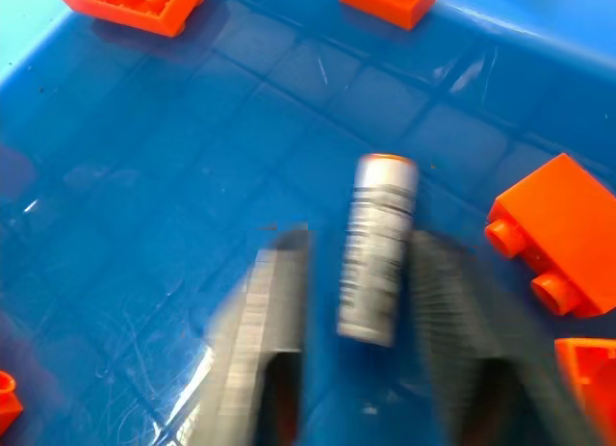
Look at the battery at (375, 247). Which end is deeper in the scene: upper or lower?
Upper.
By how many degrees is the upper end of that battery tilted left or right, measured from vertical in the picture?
7 degrees right.
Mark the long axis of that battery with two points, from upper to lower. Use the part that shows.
(387, 154) and (363, 341)
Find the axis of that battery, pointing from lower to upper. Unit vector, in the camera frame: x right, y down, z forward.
[0.17, -0.95, 0.25]
